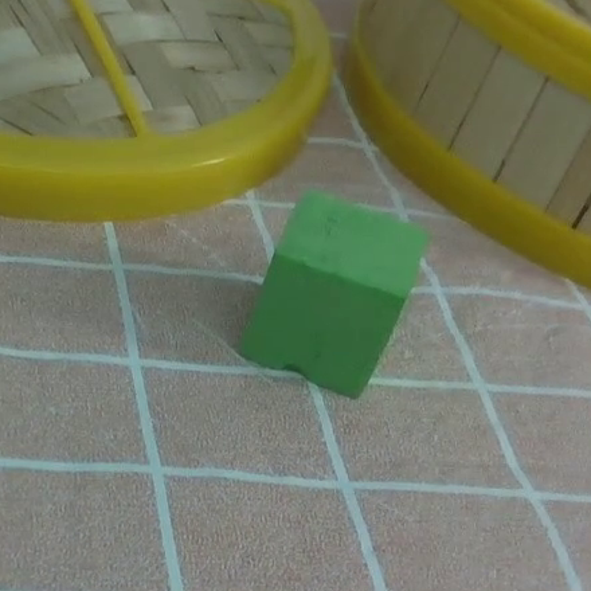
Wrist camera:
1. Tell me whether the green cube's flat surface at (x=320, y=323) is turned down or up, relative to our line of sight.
down
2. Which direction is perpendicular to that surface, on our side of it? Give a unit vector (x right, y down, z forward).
x=-0.18, y=0.51, z=-0.84
